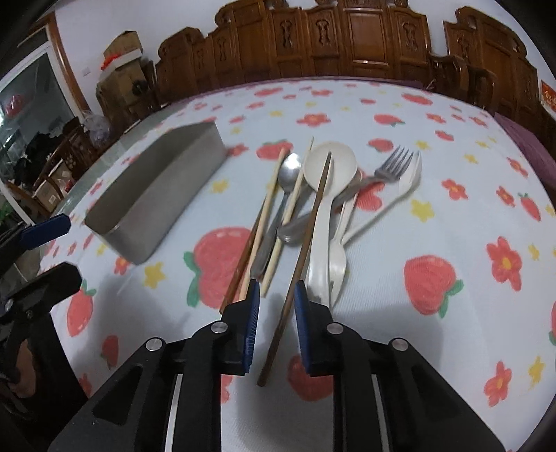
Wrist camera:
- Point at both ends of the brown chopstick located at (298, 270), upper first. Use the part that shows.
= (329, 152) and (260, 386)
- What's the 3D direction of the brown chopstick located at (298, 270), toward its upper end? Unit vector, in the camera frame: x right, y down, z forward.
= (0.30, -0.84, 0.46)
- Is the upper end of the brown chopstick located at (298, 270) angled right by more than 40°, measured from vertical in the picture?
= No.
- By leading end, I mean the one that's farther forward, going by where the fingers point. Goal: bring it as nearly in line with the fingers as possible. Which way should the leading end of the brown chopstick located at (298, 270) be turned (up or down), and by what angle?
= Turn it down by 49°.
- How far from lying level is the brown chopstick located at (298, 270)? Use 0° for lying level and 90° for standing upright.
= 7°.
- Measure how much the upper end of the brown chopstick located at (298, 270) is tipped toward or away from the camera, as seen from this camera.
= Away from the camera by 25°.
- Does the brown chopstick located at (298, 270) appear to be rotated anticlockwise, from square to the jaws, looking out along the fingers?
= No.
